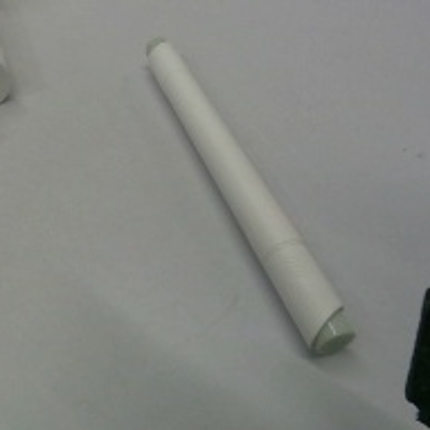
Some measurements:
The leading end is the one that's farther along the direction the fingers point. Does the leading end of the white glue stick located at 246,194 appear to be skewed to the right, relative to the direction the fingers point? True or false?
False
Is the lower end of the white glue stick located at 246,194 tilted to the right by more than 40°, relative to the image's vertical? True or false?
False
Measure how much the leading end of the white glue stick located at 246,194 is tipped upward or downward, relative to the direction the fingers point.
33° up
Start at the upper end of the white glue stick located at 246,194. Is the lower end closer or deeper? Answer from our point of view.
Closer
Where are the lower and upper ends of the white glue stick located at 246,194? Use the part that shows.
340,347 and 150,42
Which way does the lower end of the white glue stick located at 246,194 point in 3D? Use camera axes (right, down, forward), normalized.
[0.37, 0.69, -0.62]
